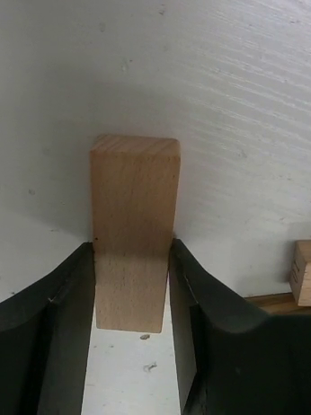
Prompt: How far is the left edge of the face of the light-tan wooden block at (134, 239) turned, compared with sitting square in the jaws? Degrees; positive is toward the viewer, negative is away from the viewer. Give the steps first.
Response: Normal (right, down, forward): (-0.02, 0.55, -0.84)
Line between the fingertips: (1.00, -0.01, 0.02)
Result: -3

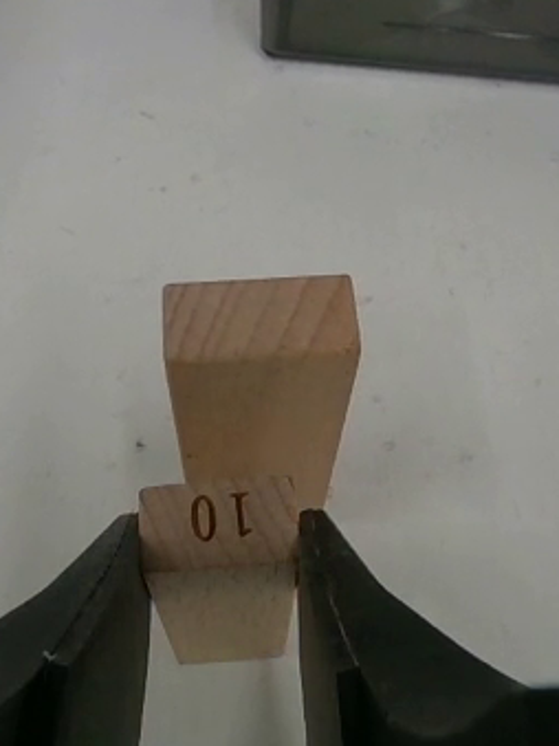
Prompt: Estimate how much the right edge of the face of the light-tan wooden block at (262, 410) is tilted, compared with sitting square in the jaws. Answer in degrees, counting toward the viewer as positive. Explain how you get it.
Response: Normal (right, down, forward): (0.10, 0.86, -0.50)
Line between the fingertips: (1.00, -0.01, 0.02)
Result: -4

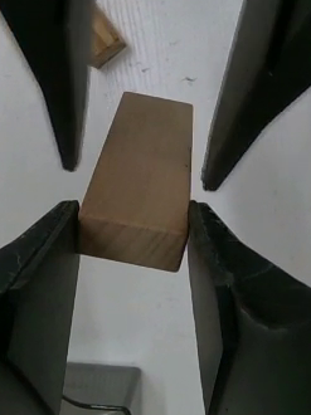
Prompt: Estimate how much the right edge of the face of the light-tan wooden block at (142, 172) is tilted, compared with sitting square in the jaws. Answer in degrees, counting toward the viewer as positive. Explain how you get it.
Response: Normal (right, down, forward): (0.13, -0.80, -0.59)
Line between the fingertips: (1.00, -0.01, 0.00)
Result: -8

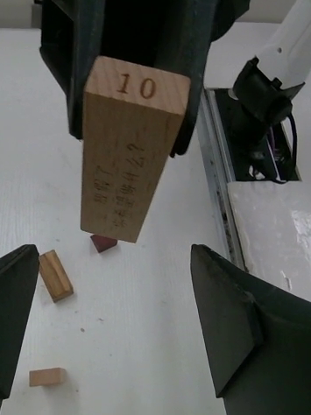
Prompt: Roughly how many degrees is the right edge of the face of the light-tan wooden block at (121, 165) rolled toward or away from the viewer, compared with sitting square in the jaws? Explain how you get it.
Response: Normal (right, down, forward): (-0.13, 0.80, -0.58)
Line between the fingertips: (1.00, -0.01, 0.08)
Result: 11 degrees toward

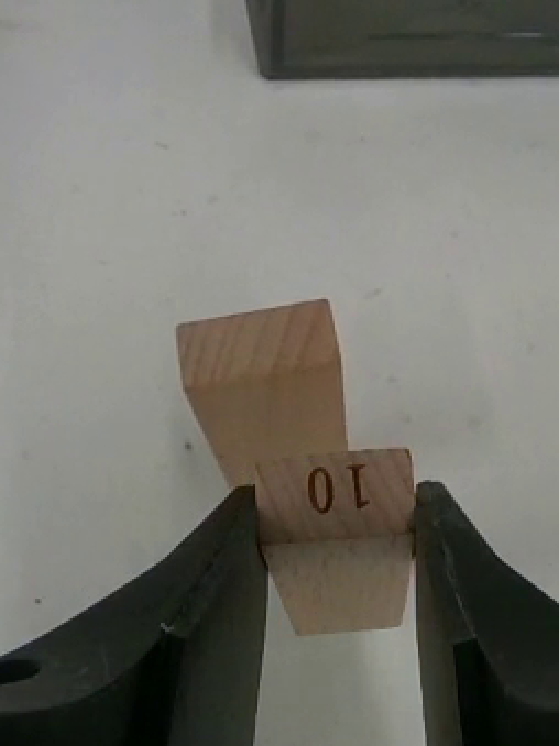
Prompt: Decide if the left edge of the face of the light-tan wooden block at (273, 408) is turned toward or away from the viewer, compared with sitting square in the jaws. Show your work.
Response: Normal (right, down, forward): (0.14, 0.87, -0.48)
Line between the fingertips: (0.99, -0.01, -0.11)
Result: toward

